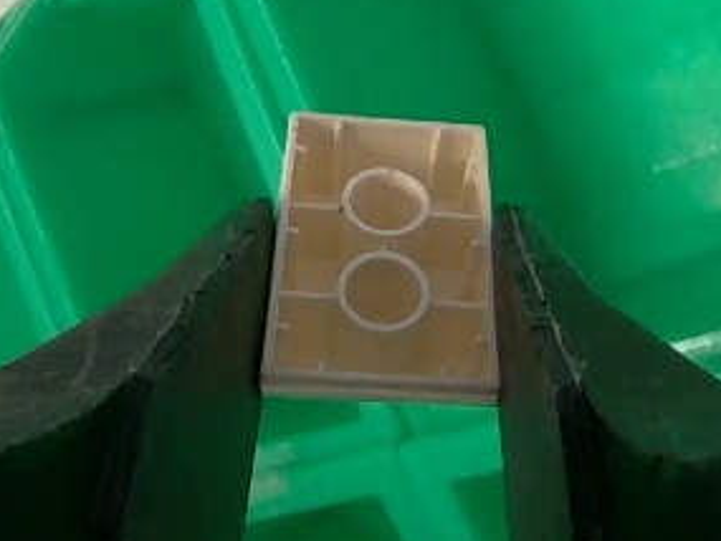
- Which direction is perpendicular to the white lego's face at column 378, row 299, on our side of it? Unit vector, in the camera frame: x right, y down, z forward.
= [0.03, -0.46, -0.89]
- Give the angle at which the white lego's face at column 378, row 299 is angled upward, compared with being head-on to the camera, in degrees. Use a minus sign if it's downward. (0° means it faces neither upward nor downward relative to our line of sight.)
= 26
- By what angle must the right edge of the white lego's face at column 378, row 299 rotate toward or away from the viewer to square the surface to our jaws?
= turn it 5° toward the viewer
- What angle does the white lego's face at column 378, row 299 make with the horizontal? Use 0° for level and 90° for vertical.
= 61°
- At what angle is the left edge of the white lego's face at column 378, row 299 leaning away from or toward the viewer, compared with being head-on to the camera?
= 3° toward
